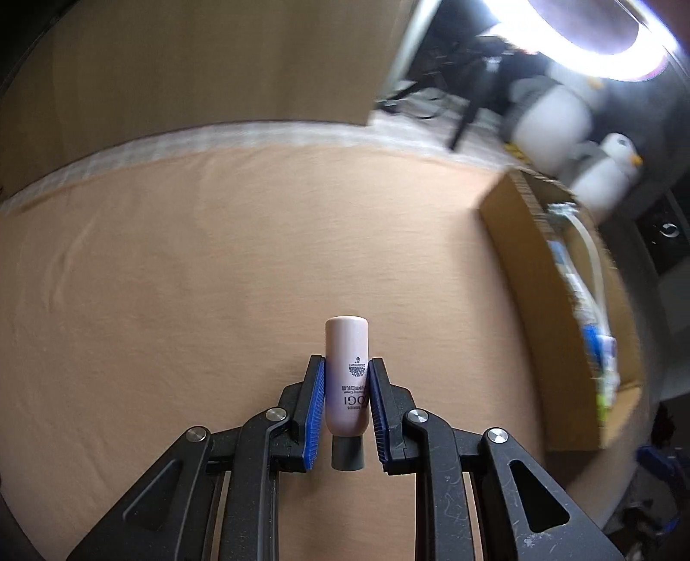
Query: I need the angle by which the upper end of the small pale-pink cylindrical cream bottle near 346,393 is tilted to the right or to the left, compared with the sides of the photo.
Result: 2 degrees to the left
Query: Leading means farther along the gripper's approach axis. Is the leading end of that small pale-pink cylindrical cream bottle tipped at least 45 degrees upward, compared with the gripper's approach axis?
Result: yep
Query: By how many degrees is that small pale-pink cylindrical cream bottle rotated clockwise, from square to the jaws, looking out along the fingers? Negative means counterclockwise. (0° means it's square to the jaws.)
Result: -3
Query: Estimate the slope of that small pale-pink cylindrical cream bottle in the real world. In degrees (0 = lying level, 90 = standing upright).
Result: 5 degrees
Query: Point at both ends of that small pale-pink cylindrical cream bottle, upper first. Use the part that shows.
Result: 343,316 and 349,470
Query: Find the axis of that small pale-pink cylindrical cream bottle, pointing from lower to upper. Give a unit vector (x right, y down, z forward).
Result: (-0.04, -0.93, 0.37)
